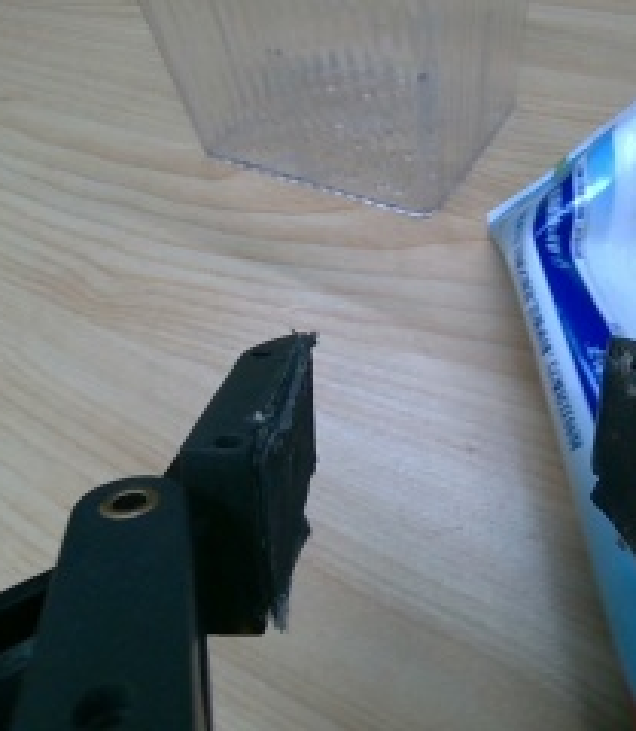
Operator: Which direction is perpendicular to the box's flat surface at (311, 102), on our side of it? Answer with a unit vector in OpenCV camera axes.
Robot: (-0.51, 0.76, -0.40)
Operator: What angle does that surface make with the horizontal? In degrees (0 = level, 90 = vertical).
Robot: 88 degrees
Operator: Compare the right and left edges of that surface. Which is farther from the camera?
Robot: left
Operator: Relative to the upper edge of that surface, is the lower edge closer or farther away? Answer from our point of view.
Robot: farther away
